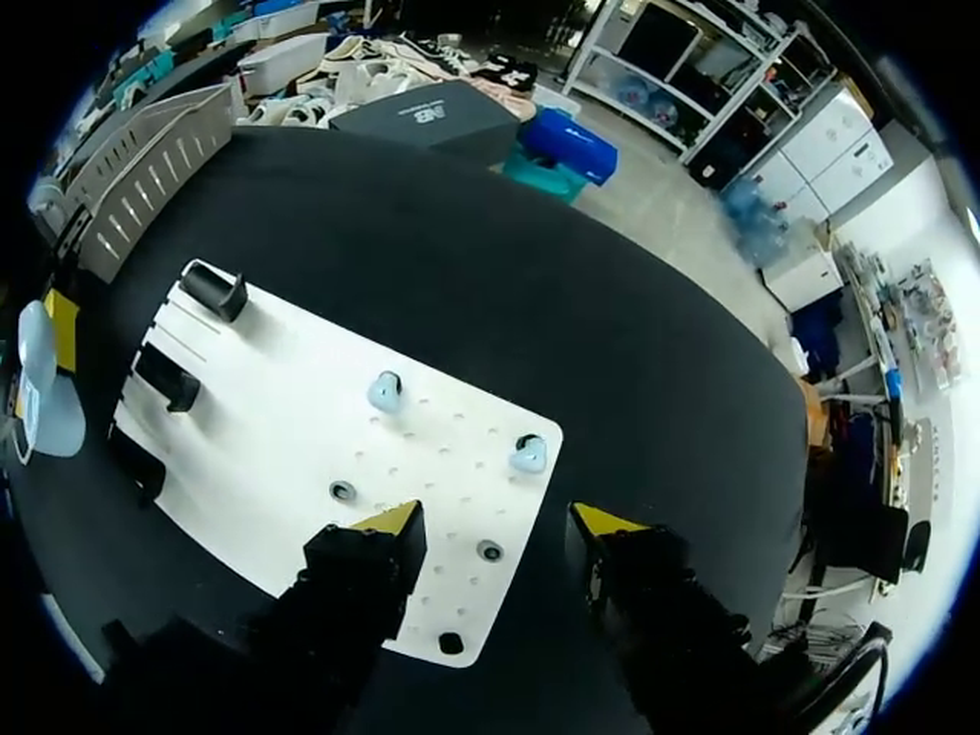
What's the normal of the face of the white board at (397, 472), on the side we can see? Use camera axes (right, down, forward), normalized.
[0.22, -0.31, -0.92]
